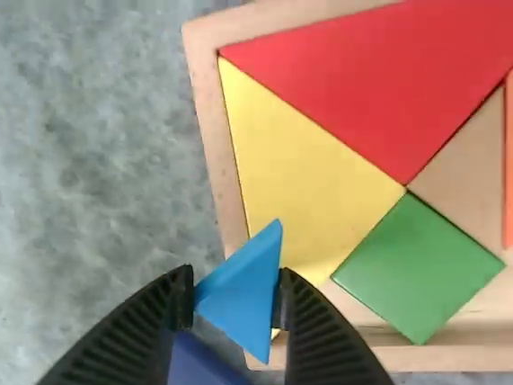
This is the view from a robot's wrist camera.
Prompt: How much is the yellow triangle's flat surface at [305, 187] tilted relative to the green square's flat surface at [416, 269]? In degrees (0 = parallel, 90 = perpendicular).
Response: 0°

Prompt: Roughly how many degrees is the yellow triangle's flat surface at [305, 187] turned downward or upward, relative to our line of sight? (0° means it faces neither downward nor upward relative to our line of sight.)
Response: Down by 12°

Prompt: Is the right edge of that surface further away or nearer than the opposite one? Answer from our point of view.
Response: Nearer

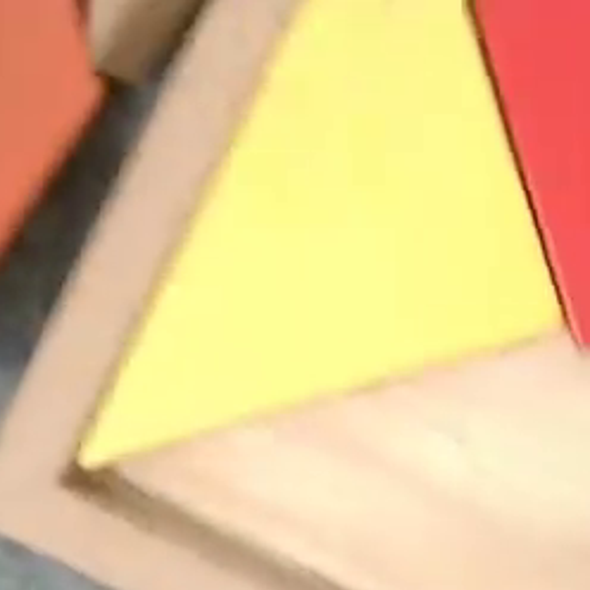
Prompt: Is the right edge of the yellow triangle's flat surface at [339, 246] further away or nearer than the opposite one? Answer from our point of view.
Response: Nearer

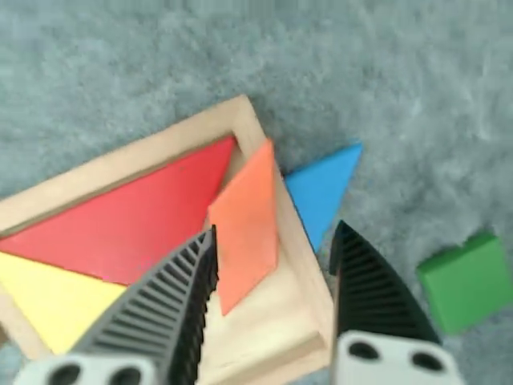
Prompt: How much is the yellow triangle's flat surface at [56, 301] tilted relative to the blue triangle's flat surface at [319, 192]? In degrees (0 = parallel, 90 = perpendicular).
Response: 4°

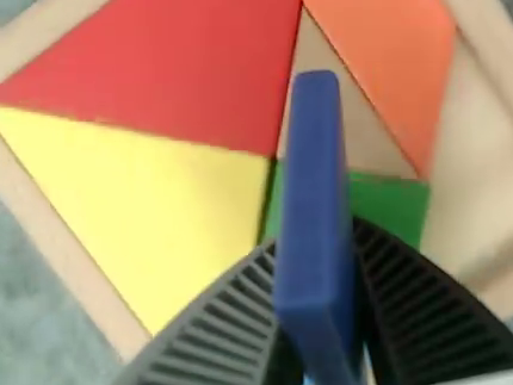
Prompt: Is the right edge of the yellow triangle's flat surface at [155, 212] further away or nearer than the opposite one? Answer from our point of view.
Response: Nearer

